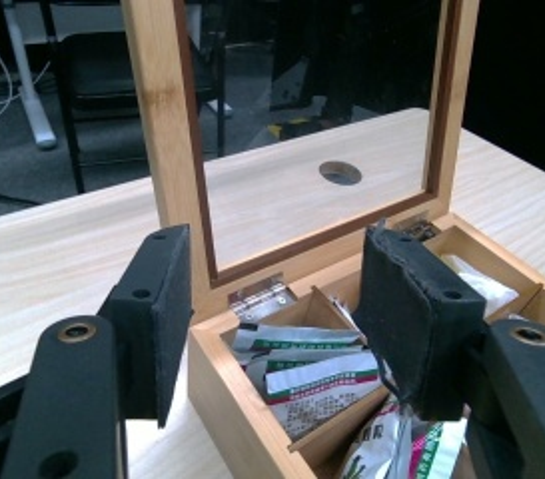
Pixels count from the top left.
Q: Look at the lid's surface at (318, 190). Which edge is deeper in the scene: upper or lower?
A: the lower edge
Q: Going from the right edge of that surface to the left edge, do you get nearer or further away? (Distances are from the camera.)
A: nearer
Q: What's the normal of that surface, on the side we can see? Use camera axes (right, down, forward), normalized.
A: x=0.58, y=0.31, z=-0.75
